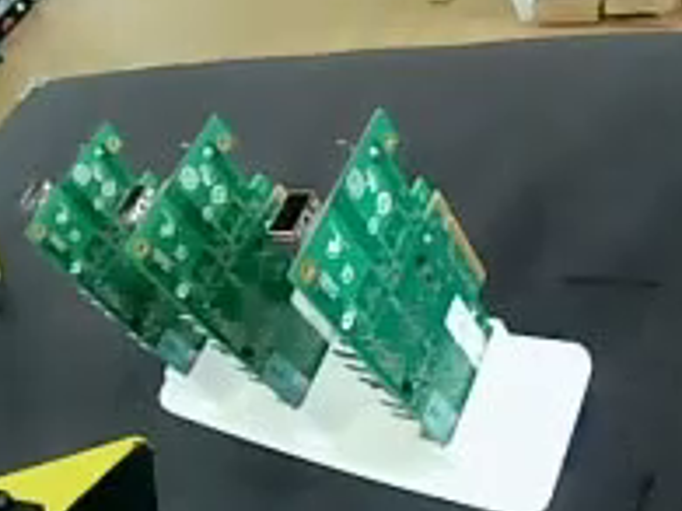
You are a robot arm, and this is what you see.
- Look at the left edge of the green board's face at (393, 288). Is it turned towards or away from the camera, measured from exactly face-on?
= towards
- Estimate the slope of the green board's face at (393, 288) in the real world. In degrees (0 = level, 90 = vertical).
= 90 deg
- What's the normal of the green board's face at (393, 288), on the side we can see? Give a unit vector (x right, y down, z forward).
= (0.77, 0.09, -0.63)
